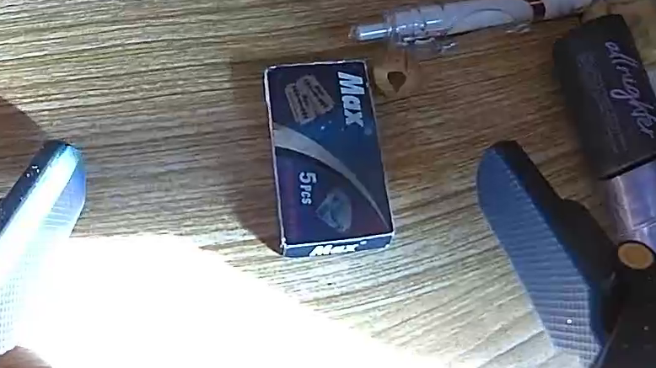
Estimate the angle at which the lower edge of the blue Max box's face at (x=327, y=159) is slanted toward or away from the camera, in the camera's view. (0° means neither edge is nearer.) 17 deg toward the camera
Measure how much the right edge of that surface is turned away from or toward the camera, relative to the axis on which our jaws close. 2 deg away from the camera
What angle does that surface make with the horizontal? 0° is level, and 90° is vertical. 1 deg
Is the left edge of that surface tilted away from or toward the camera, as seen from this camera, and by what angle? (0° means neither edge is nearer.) 8 deg toward the camera
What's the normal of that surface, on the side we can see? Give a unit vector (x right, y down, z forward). (0.14, -0.25, -0.96)
